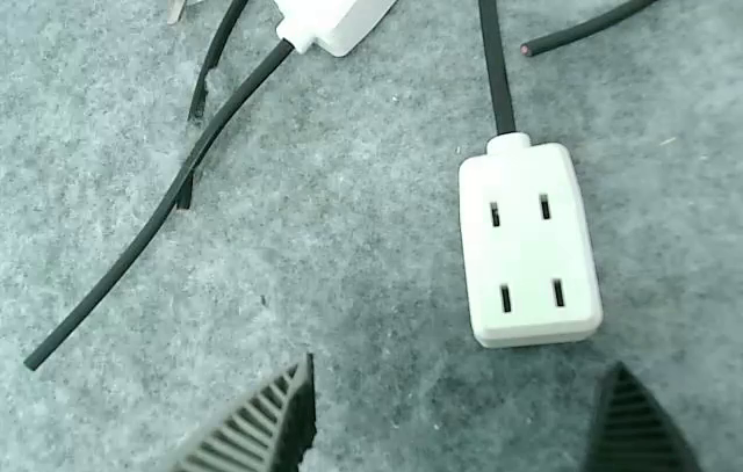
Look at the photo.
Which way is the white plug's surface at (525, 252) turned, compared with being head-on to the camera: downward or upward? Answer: Up.
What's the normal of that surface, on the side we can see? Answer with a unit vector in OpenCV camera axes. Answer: x=-0.24, y=-0.32, z=-0.92
